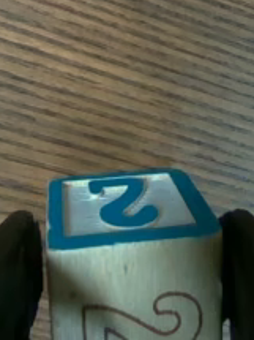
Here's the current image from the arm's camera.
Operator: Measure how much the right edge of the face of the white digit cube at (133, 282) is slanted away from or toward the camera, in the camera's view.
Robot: away by 9°
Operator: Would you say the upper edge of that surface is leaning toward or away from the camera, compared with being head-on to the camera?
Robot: toward
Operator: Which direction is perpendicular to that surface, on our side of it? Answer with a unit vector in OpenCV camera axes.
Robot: [0.11, 0.38, -0.92]
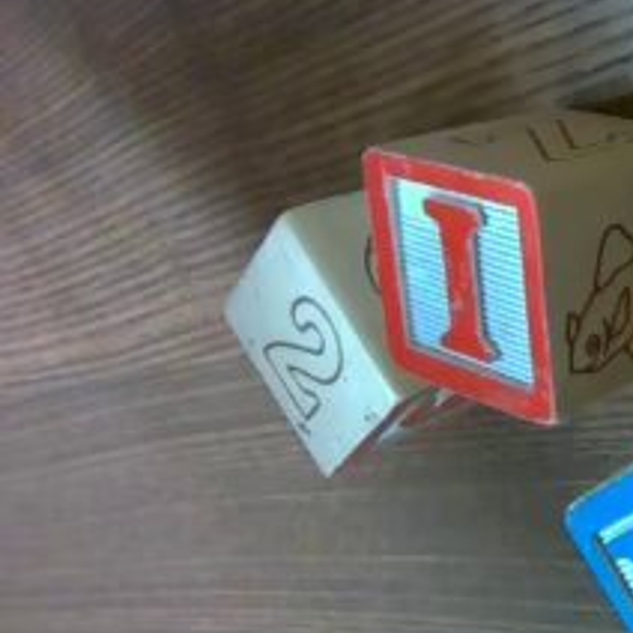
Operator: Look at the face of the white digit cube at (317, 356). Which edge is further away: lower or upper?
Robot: lower
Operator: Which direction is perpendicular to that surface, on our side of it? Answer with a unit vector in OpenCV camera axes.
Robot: [-0.84, 0.31, -0.44]
